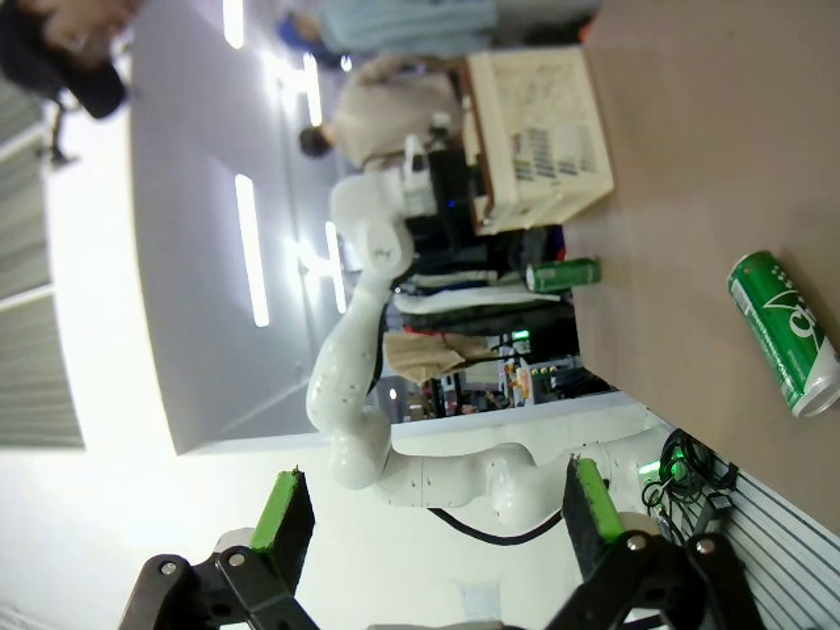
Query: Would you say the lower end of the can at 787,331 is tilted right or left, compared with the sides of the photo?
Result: Right.
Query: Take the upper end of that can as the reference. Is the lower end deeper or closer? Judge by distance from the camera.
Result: Closer.
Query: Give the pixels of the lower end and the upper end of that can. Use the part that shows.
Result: 825,409 and 743,257
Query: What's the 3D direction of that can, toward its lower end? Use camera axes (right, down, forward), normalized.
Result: [0.02, 0.74, -0.67]
